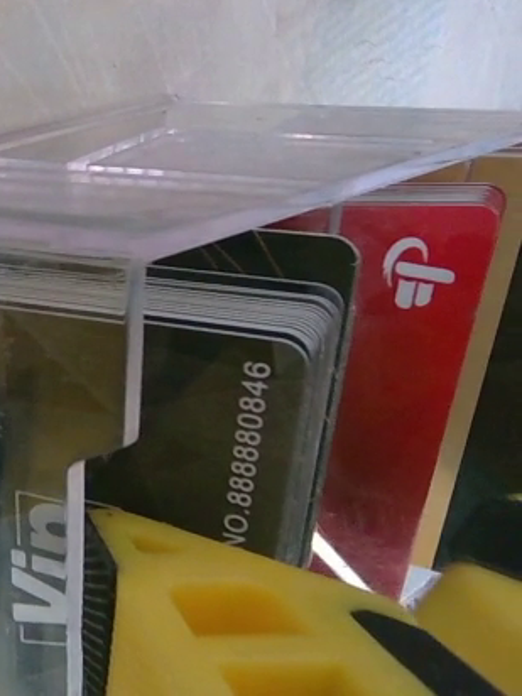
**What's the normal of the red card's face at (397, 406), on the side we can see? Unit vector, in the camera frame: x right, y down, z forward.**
(-0.02, 0.42, -0.91)

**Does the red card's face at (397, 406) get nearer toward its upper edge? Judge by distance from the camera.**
Yes.

